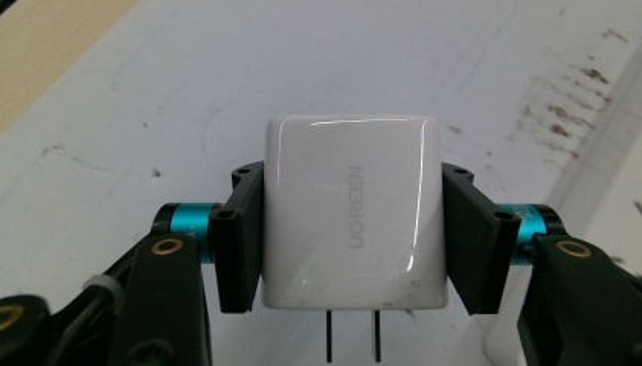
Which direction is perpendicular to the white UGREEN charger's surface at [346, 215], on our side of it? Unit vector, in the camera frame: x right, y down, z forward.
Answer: [-0.04, -0.17, -0.98]
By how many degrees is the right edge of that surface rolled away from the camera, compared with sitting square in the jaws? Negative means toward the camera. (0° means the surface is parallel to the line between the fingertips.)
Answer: -3
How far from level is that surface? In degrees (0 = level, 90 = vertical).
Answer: 5°.
